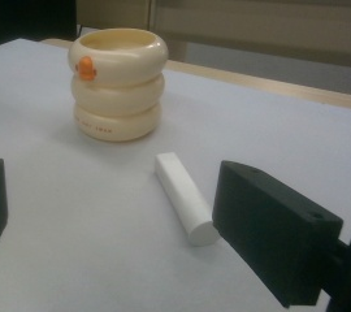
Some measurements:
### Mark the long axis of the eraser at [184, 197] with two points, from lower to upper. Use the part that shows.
[208, 245] and [162, 153]

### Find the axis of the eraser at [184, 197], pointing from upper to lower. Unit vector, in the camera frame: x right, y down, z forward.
[0.31, 0.59, -0.75]

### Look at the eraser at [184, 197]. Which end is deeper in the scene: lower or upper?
The upper end.

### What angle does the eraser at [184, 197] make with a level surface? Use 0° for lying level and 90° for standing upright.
2 degrees.

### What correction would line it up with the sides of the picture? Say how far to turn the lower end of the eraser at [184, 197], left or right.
Turn it 27 degrees left.

